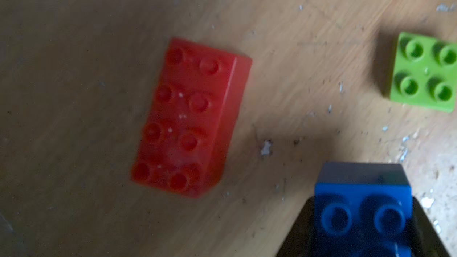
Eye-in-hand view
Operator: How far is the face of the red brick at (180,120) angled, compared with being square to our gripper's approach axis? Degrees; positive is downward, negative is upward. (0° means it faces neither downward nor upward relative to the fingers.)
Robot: -30
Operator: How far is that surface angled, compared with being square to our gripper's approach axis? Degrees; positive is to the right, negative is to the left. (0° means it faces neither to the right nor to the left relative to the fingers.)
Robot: 3
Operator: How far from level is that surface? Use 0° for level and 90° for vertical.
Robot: 1 degree.
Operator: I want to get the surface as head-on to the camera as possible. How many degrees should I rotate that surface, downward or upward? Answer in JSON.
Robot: {"turn": "up", "degrees": 8}
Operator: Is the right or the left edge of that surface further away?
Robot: The left edge.
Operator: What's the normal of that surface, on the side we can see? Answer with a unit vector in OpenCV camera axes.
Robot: [-0.41, 0.15, -0.90]
